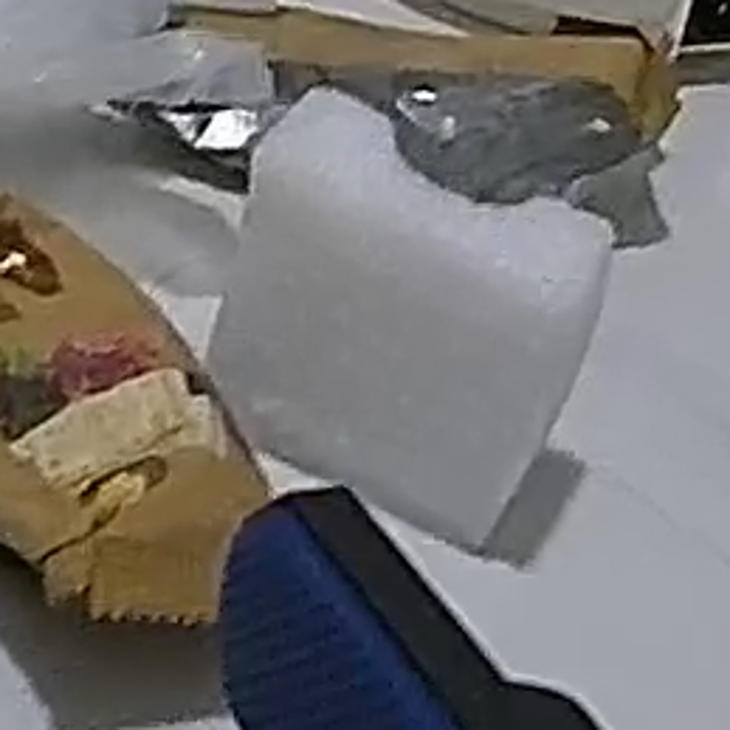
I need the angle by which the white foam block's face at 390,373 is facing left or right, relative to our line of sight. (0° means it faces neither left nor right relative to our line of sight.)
left by 27°
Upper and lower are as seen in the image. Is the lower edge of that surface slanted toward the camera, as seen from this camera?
nope
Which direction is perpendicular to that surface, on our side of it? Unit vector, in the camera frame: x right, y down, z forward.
x=-0.40, y=0.49, z=-0.77
